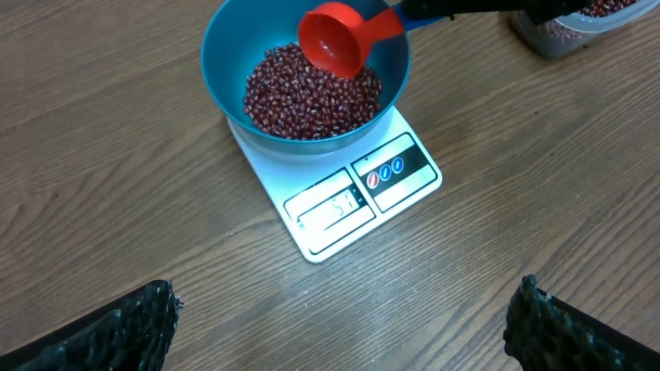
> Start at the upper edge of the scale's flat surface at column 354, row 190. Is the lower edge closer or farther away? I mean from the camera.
closer
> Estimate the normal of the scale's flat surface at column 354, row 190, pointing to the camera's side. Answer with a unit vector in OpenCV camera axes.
(0.05, -0.24, -0.97)
